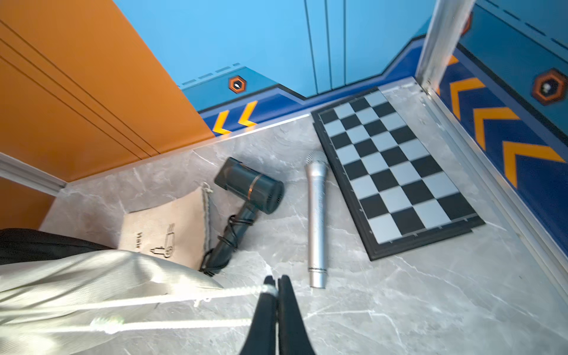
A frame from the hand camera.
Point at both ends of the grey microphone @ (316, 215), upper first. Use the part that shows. (315, 150) and (317, 287)
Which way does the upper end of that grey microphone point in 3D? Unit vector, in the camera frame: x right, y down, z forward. (0.06, -0.90, 0.42)
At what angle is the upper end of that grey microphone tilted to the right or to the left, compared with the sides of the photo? 1° left.
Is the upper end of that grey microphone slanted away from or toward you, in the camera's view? Away.
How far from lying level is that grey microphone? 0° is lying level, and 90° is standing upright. 4°.
